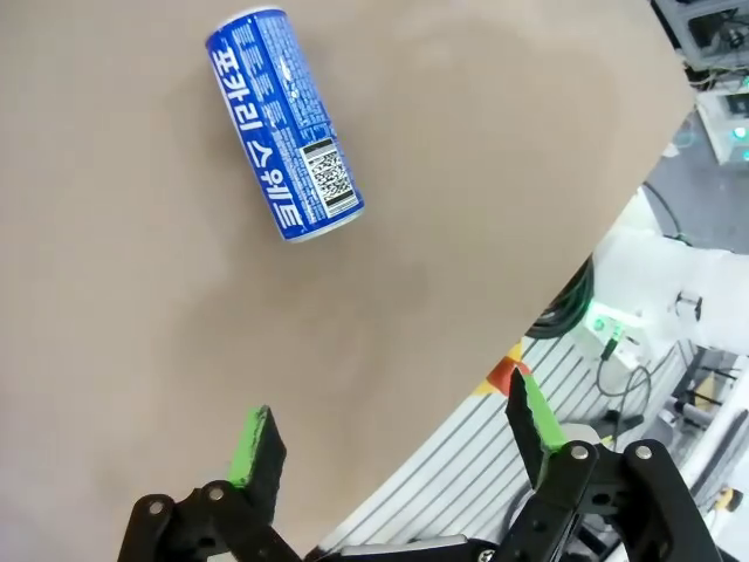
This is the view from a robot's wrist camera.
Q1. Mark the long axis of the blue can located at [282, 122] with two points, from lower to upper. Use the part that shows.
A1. [325, 232] and [241, 12]

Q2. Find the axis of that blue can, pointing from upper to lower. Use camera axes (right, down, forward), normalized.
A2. (0.35, 0.90, 0.26)

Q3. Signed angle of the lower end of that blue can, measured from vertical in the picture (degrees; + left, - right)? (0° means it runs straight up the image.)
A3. -21

